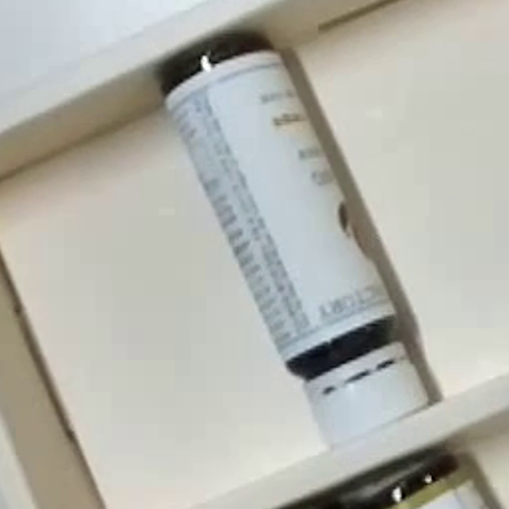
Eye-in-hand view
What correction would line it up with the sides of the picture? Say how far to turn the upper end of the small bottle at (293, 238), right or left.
Turn it 24 deg right
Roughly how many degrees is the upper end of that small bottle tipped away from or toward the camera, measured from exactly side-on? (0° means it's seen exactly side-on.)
8 deg away
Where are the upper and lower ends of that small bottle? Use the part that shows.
(204, 42) and (377, 427)
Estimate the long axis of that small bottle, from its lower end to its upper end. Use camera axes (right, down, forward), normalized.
[-0.40, -0.91, 0.13]
